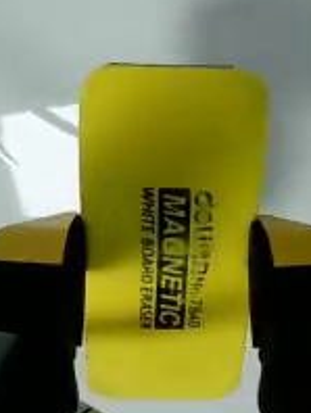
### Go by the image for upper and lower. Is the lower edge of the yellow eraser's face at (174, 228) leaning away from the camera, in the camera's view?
yes

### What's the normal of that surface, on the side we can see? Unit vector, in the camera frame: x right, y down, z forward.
x=-0.01, y=0.32, z=-0.95

